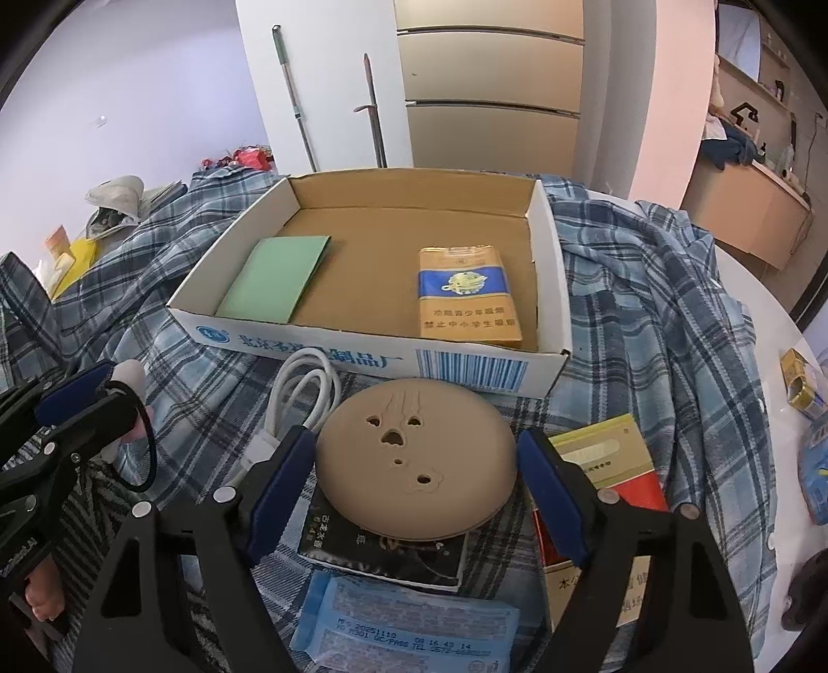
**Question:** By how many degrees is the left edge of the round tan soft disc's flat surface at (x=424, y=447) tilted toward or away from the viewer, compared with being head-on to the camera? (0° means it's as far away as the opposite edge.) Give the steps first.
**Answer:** Normal (right, down, forward): (-0.04, -0.80, -0.60)
Result: Away by 1°

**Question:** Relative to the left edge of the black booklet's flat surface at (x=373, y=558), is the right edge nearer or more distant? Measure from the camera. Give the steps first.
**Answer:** Normal (right, down, forward): (-0.10, -0.64, -0.76)
Result: Nearer

